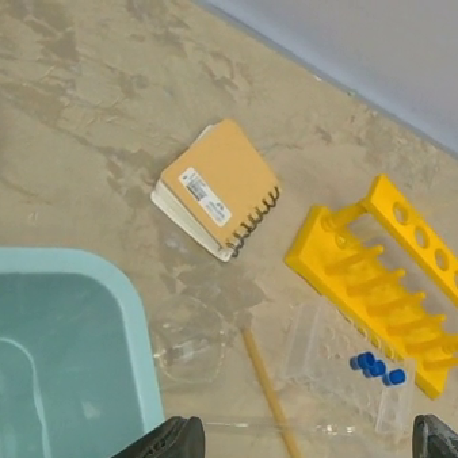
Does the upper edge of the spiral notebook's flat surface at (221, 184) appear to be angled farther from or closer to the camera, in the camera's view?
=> Farther.
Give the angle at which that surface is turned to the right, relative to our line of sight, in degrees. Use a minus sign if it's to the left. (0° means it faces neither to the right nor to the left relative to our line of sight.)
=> 38
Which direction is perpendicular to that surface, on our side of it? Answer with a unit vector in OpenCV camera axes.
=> [0.57, -0.35, -0.74]
